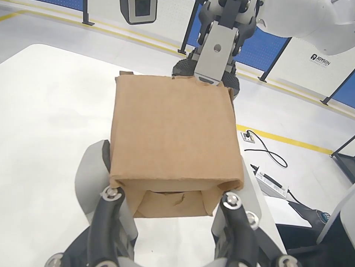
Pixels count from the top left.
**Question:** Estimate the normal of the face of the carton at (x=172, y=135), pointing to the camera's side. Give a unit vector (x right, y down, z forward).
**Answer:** x=0.17, y=-0.59, z=-0.79

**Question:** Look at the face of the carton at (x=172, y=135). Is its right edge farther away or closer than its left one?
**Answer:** Farther away.

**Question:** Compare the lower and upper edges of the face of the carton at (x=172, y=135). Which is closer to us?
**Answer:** Lower.

